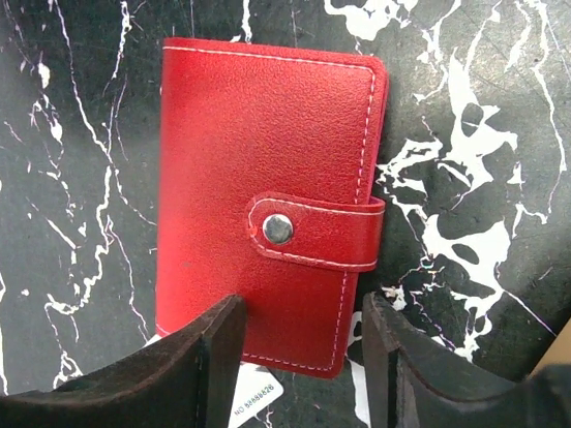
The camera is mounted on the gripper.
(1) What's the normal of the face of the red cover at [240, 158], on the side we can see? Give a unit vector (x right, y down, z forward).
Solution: x=-0.32, y=0.19, z=-0.93
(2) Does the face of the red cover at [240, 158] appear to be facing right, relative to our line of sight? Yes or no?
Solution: No
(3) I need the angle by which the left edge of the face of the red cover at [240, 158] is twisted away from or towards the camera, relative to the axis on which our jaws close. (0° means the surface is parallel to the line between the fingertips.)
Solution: Away by 15°
